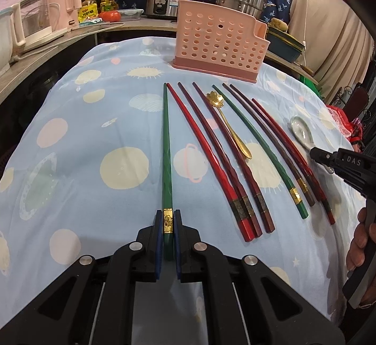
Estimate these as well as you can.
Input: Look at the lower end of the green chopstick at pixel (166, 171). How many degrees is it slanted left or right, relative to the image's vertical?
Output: 1° right
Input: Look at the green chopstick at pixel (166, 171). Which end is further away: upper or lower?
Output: Upper
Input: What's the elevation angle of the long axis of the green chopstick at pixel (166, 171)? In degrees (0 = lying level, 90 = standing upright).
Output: 1°
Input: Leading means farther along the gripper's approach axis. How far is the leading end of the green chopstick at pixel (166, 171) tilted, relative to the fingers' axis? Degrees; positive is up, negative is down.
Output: 42
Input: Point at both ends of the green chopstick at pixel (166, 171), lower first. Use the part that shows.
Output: (169, 260) and (164, 83)
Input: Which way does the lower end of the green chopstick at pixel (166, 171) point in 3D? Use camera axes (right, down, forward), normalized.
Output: [0.09, 0.85, -0.52]
